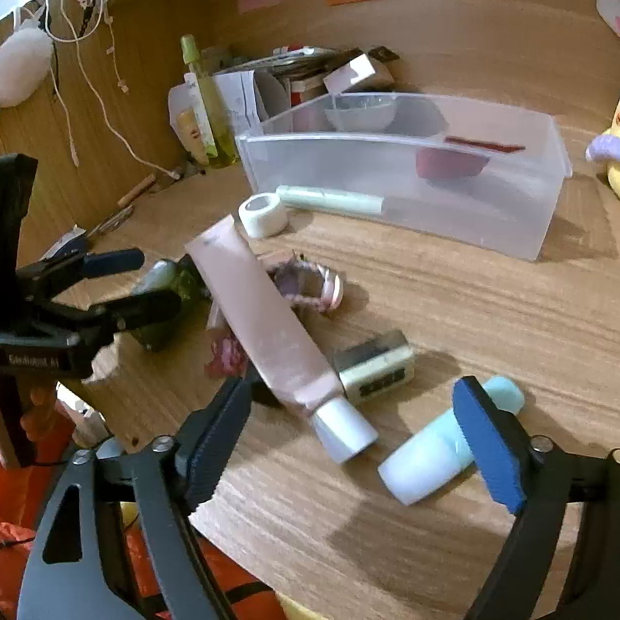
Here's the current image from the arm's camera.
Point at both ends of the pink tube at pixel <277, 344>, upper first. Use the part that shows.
<204, 231> and <360, 451>
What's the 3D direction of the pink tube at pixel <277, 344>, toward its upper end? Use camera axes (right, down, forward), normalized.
(-0.56, -0.70, 0.44)
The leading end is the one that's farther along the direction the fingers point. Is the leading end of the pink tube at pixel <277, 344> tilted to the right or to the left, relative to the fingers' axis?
left
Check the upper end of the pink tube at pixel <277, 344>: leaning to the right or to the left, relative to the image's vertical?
left
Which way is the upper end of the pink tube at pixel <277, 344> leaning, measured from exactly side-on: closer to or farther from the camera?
farther
